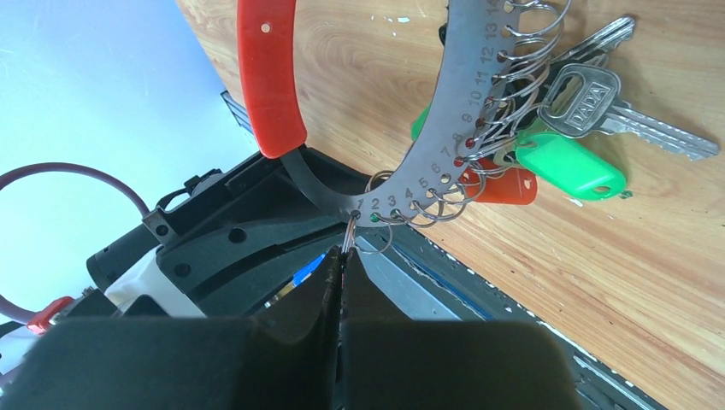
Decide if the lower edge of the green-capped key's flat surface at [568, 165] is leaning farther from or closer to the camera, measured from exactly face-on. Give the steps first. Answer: Normal (right, down, forward): [-0.31, 0.75, -0.58]
Result: farther from the camera
